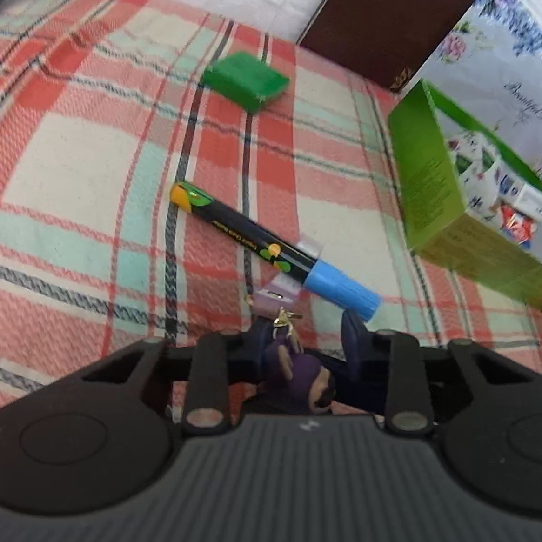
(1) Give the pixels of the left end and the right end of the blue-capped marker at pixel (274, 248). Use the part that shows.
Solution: (173, 185) and (376, 310)
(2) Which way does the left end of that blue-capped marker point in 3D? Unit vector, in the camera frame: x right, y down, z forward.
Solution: (-0.84, -0.52, 0.14)
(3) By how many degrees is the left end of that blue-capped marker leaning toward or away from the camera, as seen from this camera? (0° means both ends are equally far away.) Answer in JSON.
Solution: {"direction": "away", "degrees": 11}
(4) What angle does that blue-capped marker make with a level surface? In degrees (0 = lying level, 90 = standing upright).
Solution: 14°.
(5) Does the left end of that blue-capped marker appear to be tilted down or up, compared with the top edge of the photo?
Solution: Up.
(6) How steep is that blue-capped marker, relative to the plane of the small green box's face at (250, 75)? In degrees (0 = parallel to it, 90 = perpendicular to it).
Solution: 13°.
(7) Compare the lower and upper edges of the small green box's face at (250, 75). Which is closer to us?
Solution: Lower.
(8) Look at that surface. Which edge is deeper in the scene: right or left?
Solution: Right.
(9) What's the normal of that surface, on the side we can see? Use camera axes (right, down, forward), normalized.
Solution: (0.40, -0.44, -0.80)
